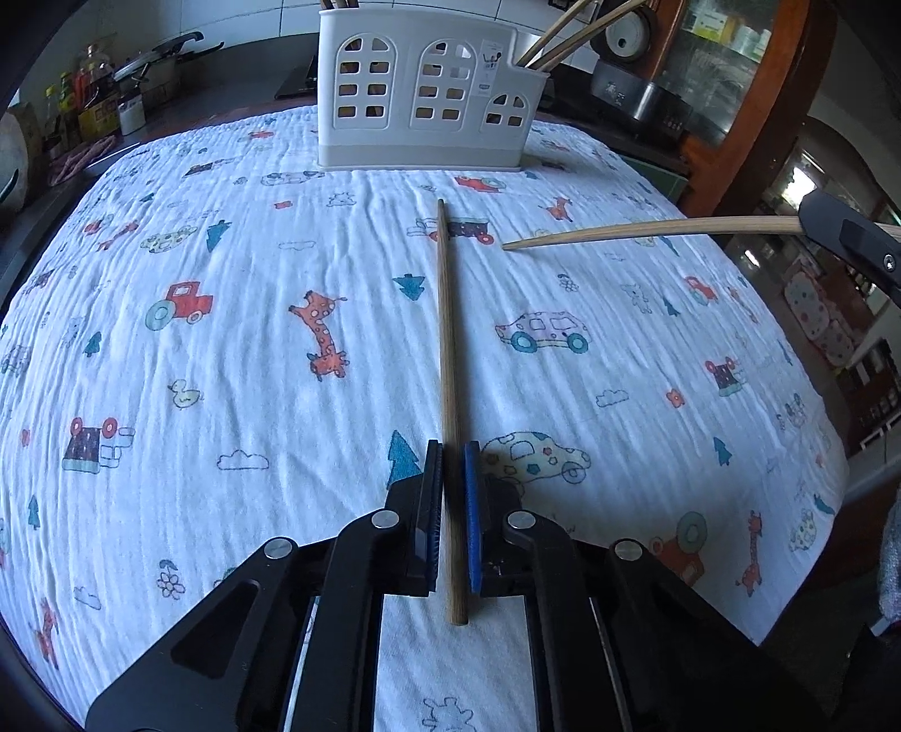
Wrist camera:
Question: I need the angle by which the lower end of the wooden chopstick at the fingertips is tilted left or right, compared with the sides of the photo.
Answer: Right by 2°

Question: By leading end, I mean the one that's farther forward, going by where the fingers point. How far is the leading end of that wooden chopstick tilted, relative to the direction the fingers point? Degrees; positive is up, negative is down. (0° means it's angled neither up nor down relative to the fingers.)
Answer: 42

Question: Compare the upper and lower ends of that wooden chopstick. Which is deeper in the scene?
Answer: The upper end

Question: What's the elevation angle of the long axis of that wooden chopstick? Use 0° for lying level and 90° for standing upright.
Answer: 1°

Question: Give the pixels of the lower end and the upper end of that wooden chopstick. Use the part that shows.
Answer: x=459, y=625 and x=442, y=198

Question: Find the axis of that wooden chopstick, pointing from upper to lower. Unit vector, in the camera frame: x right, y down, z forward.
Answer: [0.03, 0.84, -0.54]

